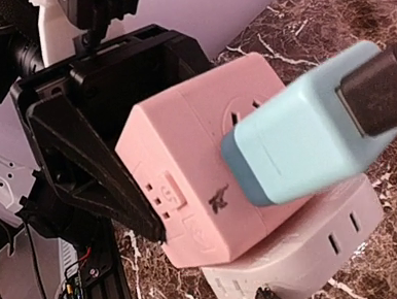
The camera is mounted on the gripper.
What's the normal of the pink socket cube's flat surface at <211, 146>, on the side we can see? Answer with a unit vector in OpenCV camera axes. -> [0.35, -0.35, -0.87]
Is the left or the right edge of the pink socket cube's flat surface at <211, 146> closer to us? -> the left edge
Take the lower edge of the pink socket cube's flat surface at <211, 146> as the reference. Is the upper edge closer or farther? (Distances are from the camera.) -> farther
